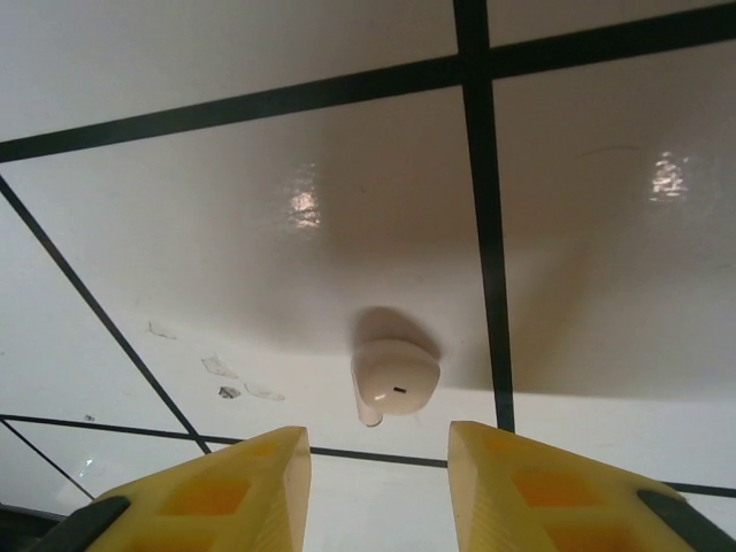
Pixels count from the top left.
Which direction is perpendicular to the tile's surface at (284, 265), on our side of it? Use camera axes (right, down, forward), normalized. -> (-0.24, 0.62, -0.75)
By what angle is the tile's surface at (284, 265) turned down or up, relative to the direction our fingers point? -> 13 degrees down.
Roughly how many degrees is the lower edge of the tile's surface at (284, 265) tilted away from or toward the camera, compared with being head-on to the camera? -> 40 degrees away.
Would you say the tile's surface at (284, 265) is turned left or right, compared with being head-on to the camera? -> Left.
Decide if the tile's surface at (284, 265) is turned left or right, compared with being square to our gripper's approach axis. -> Left.
